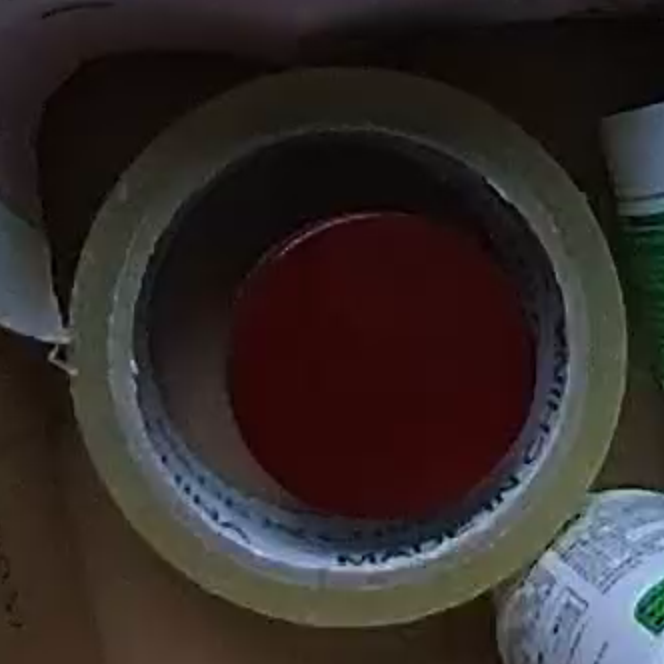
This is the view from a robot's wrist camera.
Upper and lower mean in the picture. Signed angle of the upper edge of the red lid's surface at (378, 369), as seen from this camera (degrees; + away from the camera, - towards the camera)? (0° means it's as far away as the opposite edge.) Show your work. Normal (right, down, forward): x=0.10, y=0.09, z=-0.99
Result: -7
